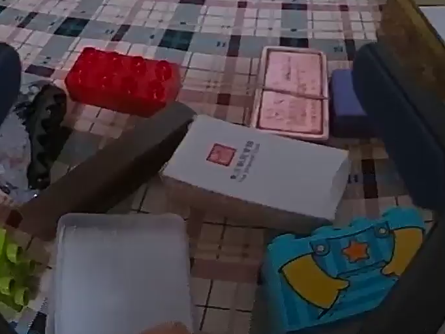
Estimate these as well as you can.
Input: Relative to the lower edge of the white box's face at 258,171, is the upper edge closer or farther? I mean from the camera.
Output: Farther
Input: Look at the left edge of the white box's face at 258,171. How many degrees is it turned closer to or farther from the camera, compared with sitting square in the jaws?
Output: 3 degrees farther
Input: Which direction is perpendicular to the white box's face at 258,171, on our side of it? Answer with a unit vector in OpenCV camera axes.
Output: x=0.02, y=-0.55, z=-0.84
